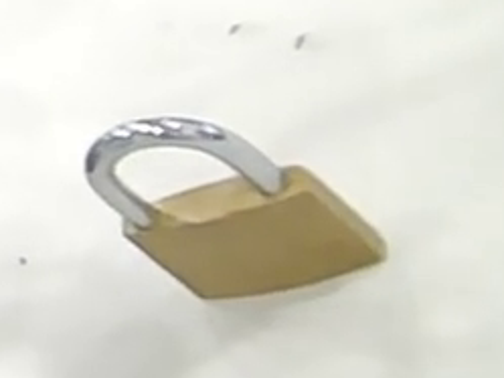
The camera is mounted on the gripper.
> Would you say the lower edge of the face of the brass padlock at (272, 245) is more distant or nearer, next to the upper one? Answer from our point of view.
More distant
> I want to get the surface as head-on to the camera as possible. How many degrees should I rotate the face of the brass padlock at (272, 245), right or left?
Turn it 4° right
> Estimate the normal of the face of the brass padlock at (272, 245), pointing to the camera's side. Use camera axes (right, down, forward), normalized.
[-0.04, 0.71, -0.70]
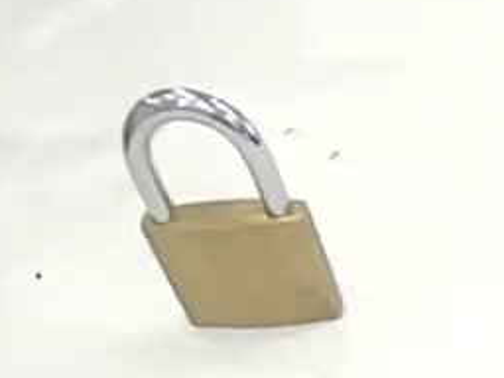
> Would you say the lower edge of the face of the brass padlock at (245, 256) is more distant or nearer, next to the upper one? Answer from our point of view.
More distant
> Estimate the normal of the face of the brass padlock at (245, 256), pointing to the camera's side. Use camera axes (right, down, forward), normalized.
[-0.27, 0.48, -0.84]
